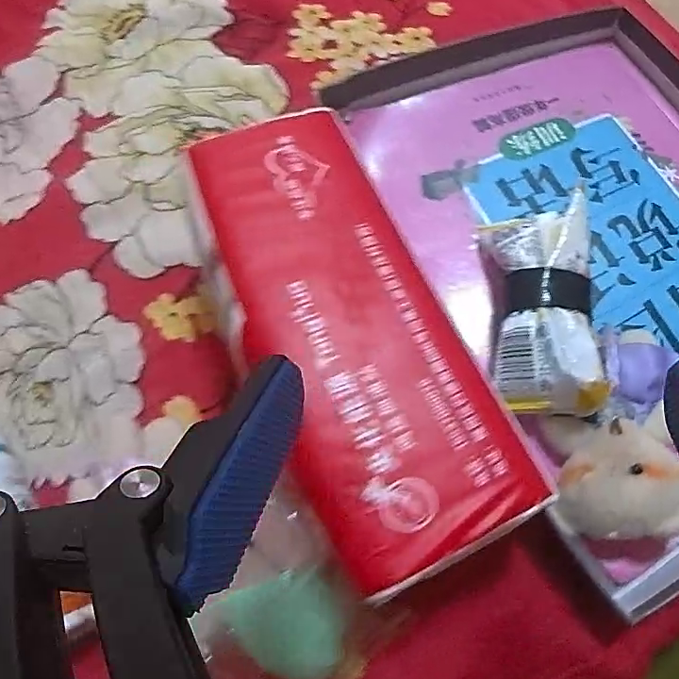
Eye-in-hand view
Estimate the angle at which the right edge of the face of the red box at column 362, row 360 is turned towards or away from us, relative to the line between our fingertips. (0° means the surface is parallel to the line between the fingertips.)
14° away from us.
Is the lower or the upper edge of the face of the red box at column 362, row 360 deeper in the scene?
The upper edge.
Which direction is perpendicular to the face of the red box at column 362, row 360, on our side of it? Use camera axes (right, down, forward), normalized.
x=0.03, y=-0.37, z=-0.93
